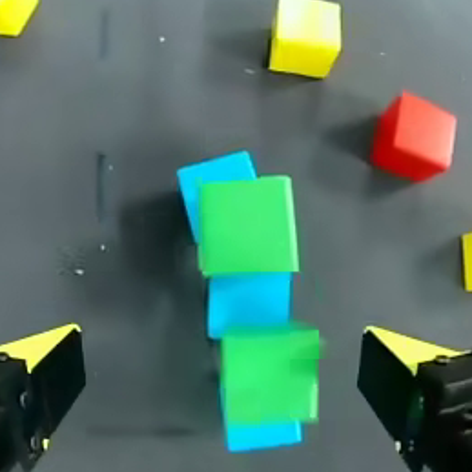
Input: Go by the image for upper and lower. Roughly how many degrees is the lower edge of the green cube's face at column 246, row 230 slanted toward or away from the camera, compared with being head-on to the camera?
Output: 7° toward the camera
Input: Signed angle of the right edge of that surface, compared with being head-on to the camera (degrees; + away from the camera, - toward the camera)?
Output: 3
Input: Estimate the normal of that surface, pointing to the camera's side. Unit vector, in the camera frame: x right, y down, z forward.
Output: x=0.02, y=-0.10, z=-0.99
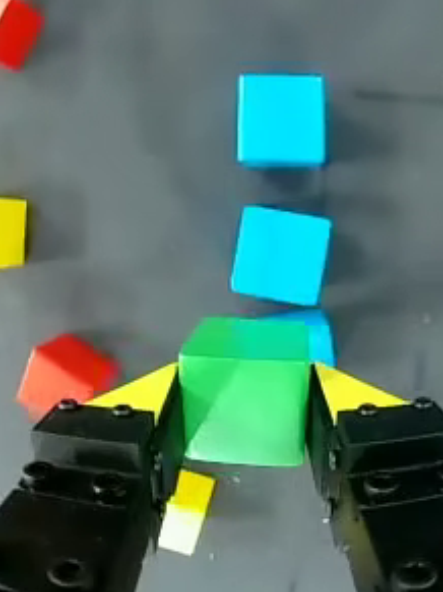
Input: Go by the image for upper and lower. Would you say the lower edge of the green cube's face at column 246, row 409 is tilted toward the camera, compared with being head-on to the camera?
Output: No
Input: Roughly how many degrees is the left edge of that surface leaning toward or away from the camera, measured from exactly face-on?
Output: 7° away from the camera
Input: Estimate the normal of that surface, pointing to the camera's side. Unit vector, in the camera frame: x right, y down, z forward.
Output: x=-0.16, y=0.24, z=-0.96
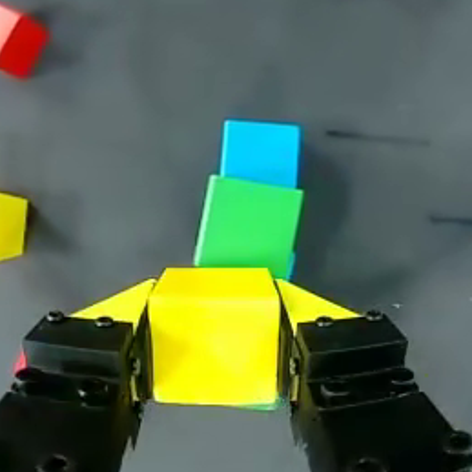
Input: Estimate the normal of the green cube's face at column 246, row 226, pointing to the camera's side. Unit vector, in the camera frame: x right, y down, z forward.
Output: x=-0.04, y=0.16, z=-0.99
